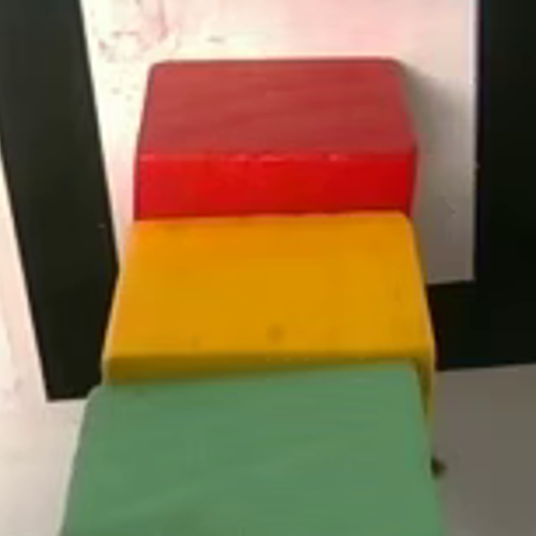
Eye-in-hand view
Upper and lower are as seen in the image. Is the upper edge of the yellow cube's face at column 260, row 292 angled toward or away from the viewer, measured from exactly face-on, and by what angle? Away by 64 degrees
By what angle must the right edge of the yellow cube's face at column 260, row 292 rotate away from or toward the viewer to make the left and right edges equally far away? Turn it away from the viewer by 2 degrees
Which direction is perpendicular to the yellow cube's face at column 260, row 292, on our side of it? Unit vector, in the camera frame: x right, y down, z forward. (-0.02, -0.90, -0.43)
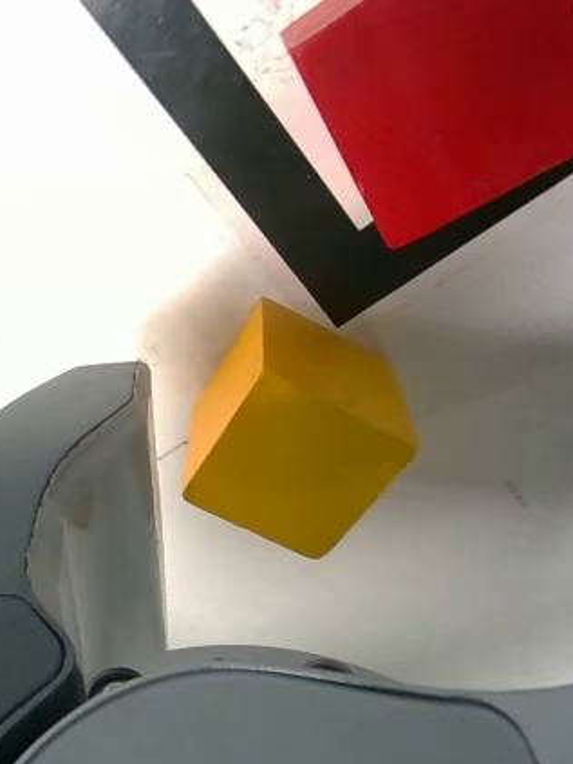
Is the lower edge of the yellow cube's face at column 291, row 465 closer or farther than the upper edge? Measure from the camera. Farther
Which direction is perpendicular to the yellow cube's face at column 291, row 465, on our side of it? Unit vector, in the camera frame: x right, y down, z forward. (0.05, 0.47, -0.88)
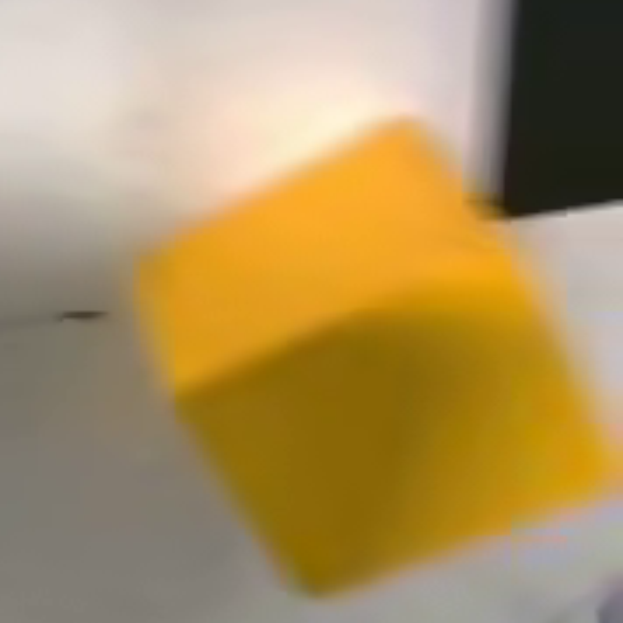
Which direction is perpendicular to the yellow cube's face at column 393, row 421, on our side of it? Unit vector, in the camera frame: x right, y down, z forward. (0.23, 0.45, -0.86)
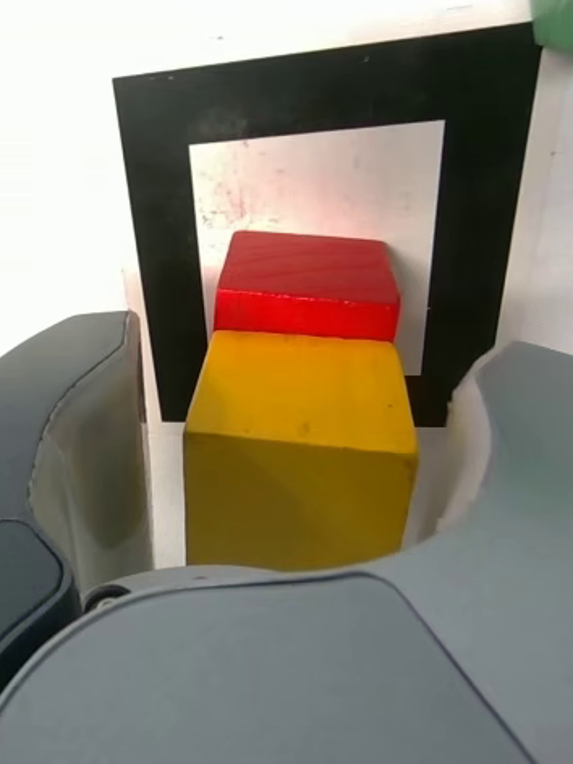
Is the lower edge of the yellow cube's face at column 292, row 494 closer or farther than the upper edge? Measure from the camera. Farther
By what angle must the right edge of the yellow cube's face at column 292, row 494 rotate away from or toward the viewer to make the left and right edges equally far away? Turn it away from the viewer by 4 degrees
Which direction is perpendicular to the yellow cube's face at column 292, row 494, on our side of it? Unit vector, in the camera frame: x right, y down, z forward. (-0.04, 0.46, -0.89)
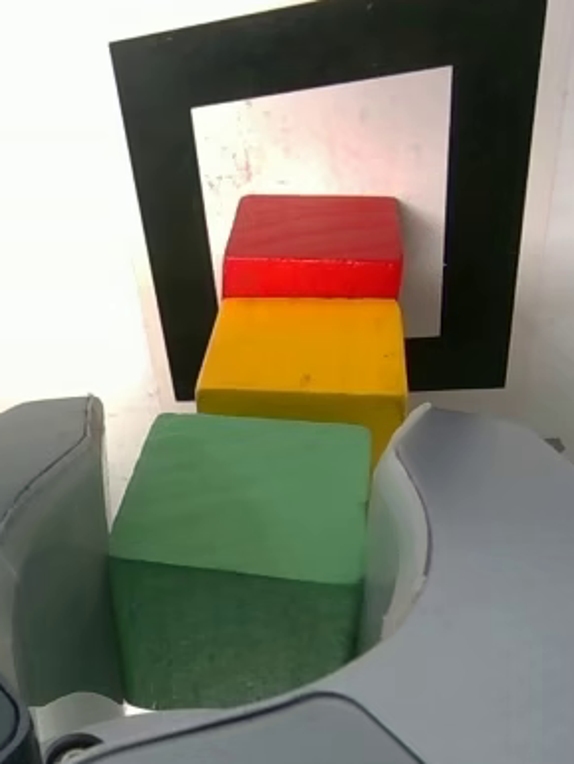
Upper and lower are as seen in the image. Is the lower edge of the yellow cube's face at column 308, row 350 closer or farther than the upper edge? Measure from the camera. Closer
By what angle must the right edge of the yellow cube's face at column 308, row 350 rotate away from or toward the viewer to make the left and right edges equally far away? Turn it toward the viewer by 3 degrees
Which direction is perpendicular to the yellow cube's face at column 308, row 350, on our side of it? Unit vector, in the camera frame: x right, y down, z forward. (0.02, -0.82, -0.57)
